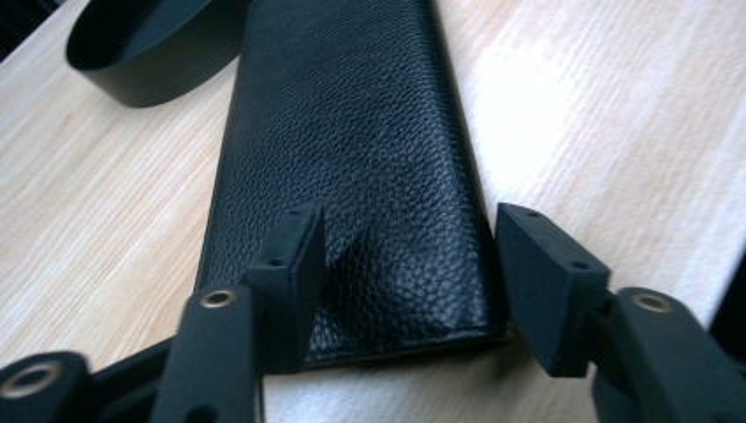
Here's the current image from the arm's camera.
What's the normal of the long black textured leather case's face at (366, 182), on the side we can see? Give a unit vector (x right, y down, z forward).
x=-0.35, y=-0.42, z=-0.84
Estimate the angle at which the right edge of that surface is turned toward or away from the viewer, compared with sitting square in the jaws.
20° toward the viewer
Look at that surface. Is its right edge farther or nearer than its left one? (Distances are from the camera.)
Nearer
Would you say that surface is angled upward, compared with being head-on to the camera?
Yep
